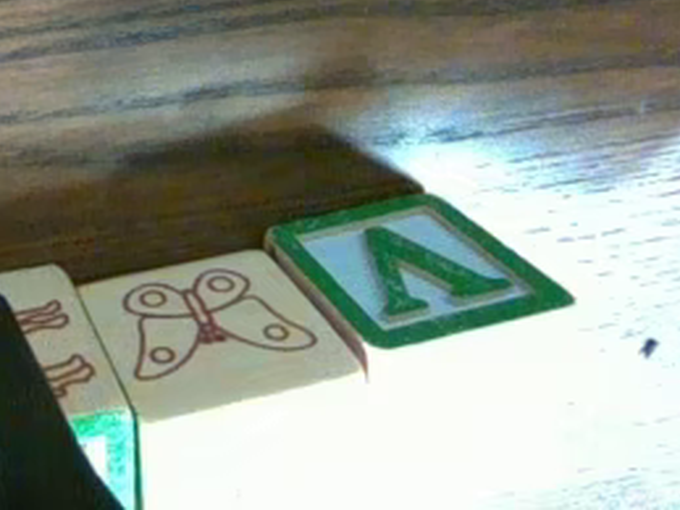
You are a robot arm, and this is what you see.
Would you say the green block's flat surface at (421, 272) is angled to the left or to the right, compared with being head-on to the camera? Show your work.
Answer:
Normal (right, down, forward): (0.13, -0.76, -0.64)
Result: Right.
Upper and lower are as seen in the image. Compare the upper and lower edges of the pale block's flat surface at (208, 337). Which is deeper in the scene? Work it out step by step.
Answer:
Normal (right, down, forward): (0.14, -0.78, -0.61)
Result: Upper.
